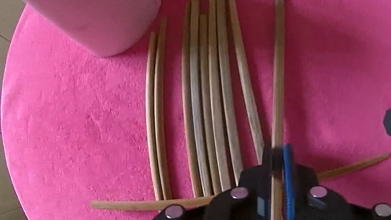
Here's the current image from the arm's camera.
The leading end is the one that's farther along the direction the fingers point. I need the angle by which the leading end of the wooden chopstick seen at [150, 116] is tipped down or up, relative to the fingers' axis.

up by 67°

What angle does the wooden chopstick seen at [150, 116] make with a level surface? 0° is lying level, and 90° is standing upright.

0°

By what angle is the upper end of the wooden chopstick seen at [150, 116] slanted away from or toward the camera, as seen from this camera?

away by 5°

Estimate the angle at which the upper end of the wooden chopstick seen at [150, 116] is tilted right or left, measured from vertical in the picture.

left by 2°

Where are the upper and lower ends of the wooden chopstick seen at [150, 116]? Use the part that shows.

[153, 32] and [159, 200]

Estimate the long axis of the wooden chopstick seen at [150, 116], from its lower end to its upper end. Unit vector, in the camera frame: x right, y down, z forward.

x=-0.05, y=-0.99, z=0.10

